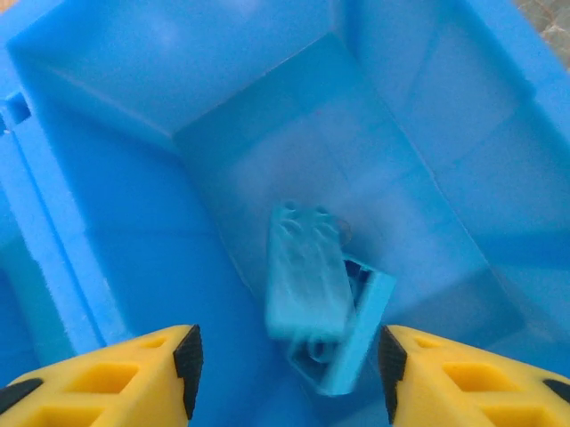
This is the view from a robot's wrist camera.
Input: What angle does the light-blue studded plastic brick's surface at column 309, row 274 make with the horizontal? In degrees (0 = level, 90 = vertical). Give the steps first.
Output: Normal (right, down, forward): x=0.18, y=-0.35, z=-0.92
Up: x=-0.19, y=-0.07, z=-0.98
Result: 27 deg.
